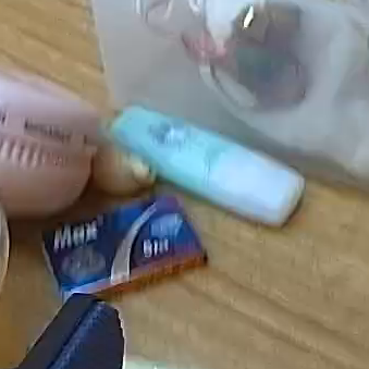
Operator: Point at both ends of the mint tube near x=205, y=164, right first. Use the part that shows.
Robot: x=297, y=207 and x=113, y=119
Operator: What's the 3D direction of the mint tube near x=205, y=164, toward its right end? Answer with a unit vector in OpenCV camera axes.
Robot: (0.80, 0.40, -0.45)
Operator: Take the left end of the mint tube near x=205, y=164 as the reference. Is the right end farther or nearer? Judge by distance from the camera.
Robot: Nearer
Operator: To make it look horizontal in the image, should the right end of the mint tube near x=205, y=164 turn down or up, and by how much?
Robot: Turn it up by 26°
